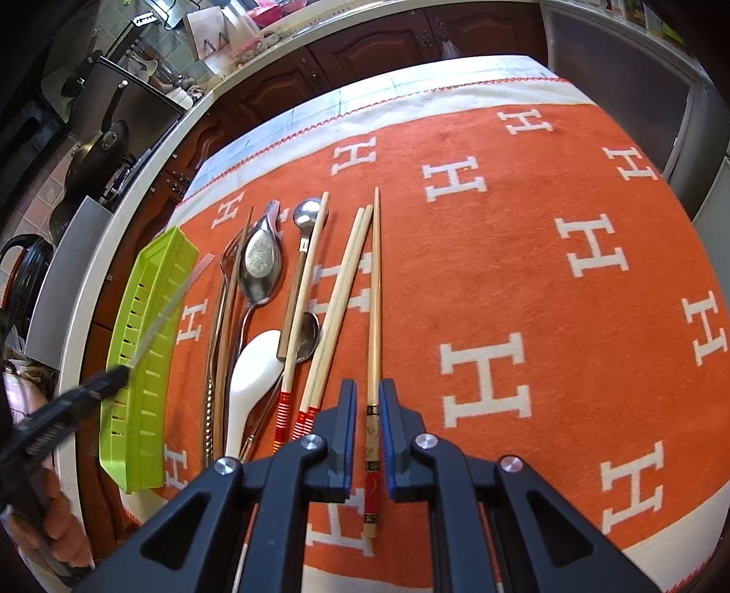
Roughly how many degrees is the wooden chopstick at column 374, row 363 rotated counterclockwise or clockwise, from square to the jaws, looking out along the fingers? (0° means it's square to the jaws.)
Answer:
2 degrees clockwise.
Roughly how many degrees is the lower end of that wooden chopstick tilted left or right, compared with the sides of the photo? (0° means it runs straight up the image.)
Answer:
1 degree left.
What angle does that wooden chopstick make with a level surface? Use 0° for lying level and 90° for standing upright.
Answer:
1 degree.
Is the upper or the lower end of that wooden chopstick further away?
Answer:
The upper end.
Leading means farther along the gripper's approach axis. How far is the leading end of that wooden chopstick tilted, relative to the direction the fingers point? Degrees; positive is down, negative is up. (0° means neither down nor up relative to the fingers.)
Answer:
-52
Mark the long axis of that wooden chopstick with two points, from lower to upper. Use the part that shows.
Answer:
column 369, row 537 and column 376, row 187
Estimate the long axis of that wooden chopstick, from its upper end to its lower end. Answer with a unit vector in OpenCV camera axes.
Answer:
x=-0.03, y=0.89, z=-0.45
